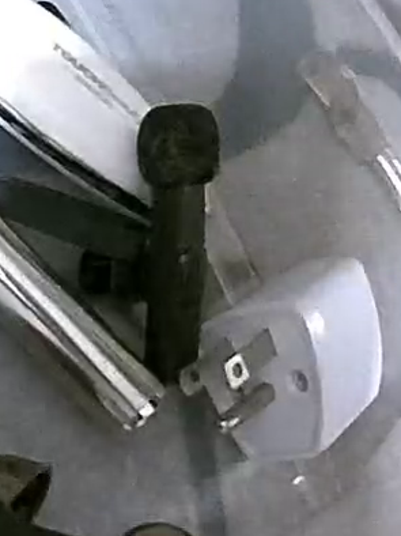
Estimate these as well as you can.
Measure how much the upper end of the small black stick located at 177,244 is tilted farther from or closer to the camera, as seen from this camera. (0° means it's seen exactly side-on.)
closer to the camera by 5 degrees
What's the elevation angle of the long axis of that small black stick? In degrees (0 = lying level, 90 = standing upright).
29 degrees
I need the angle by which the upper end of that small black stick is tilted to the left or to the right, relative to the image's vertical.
to the right by 1 degree
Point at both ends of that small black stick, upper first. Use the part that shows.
176,104 and 169,384
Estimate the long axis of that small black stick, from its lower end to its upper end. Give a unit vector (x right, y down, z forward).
(0.01, -0.99, -0.11)
